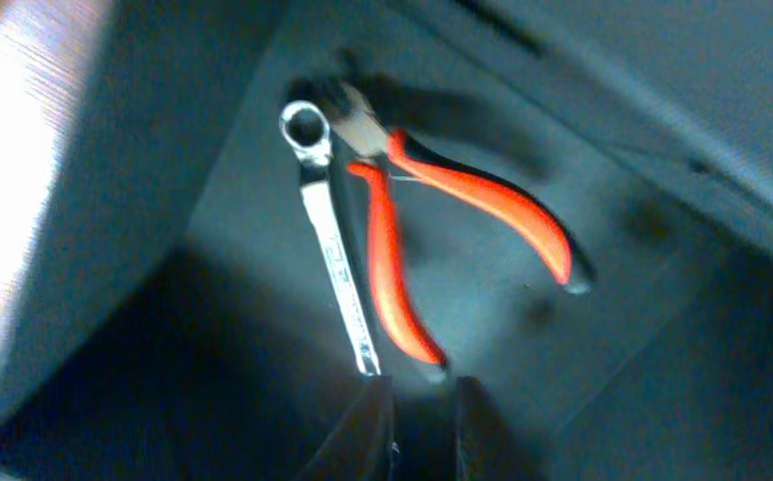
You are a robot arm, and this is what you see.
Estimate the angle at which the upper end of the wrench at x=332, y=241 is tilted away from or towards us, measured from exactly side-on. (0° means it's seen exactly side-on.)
20° towards
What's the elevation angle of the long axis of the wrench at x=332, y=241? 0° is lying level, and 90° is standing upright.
2°
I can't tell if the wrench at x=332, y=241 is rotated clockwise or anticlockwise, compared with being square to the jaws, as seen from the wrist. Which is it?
anticlockwise
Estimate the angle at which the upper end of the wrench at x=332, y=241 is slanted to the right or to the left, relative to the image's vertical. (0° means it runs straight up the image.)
14° left
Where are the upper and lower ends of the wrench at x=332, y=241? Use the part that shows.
x=296, y=100 and x=368, y=378
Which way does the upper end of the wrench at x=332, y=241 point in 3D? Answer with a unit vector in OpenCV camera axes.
[-0.19, -0.92, -0.34]
